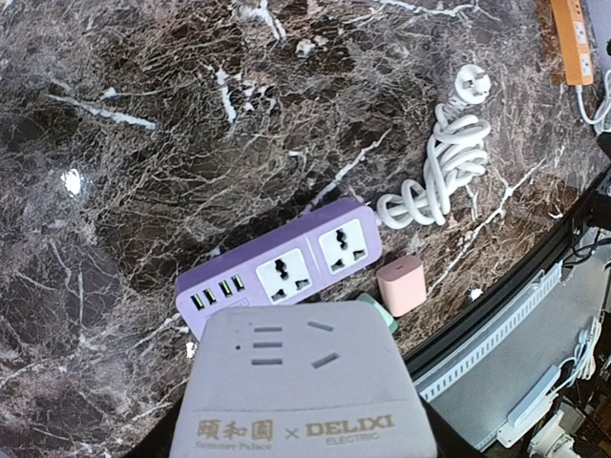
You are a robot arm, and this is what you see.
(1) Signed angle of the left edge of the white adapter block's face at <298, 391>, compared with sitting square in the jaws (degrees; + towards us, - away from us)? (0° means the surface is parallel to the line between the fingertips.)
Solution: 1
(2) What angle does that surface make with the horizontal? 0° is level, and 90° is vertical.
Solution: 81°
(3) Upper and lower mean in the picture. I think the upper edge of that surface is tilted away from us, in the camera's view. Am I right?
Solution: Yes
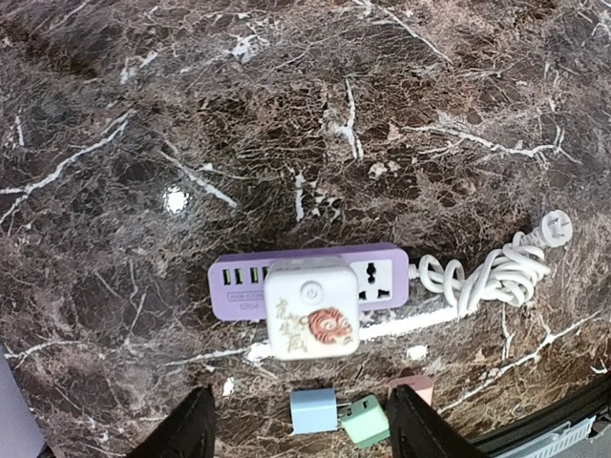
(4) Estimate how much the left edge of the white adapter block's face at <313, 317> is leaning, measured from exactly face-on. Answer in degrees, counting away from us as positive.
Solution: -4
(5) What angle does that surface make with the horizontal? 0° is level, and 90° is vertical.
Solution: 3°
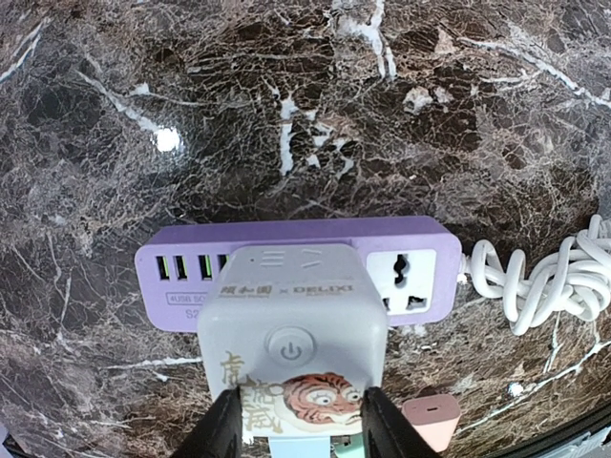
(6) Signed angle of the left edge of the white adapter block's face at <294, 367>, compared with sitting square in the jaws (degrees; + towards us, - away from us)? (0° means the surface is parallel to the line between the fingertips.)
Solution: 0
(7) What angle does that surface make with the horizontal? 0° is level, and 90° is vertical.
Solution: 3°
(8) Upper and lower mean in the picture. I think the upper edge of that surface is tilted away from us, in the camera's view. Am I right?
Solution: No
